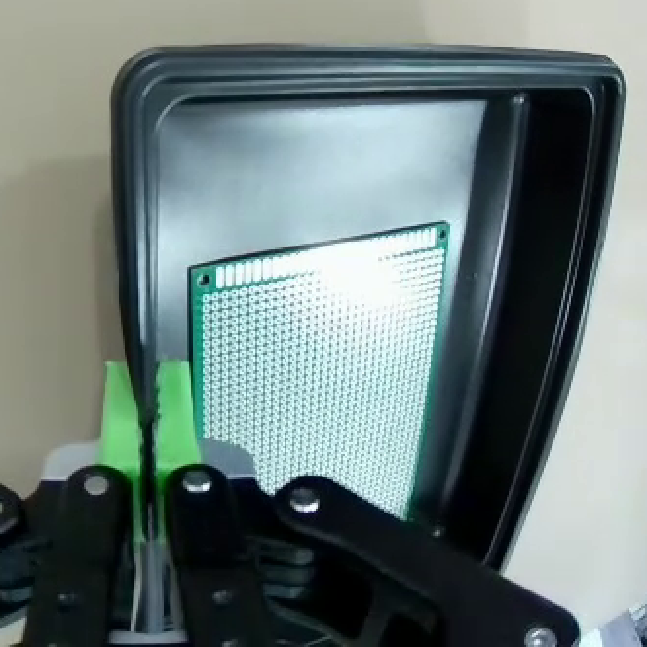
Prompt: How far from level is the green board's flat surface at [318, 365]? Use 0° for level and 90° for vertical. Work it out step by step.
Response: Normal (right, down, forward): [0.49, 0.41, -0.77]
Up: [0.47, 0.38, -0.80]
Result: 3 degrees

